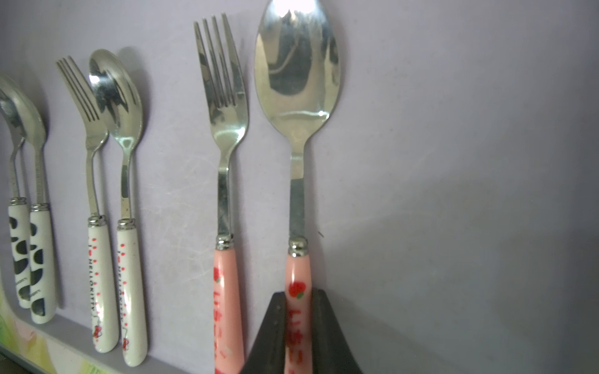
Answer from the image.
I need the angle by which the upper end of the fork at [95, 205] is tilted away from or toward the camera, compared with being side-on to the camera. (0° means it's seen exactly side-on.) 1 deg toward the camera.
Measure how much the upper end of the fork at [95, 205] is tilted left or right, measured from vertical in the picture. 4 deg left.
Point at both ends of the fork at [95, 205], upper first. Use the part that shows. [84, 59] and [106, 352]
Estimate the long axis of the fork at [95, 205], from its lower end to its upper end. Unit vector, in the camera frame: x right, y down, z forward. (-0.08, -1.00, -0.02)
